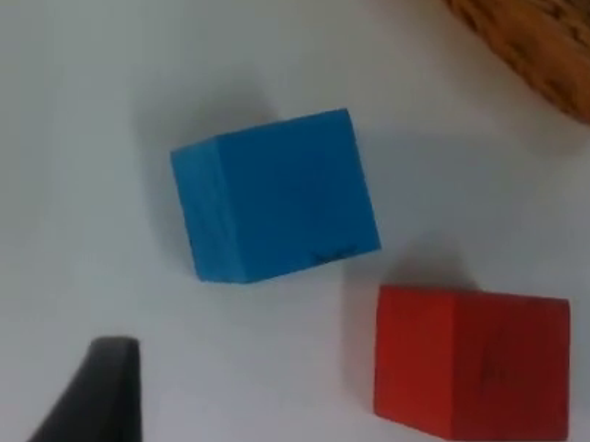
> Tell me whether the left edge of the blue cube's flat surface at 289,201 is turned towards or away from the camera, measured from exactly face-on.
towards the camera
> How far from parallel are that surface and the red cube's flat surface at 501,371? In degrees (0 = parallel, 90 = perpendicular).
3 degrees
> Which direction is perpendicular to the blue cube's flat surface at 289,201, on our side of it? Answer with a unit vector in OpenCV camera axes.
(0.40, -0.07, -0.92)
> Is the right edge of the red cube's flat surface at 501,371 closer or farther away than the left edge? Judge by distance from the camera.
farther away
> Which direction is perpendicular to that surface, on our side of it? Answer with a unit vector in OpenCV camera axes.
(0.43, -0.04, -0.90)
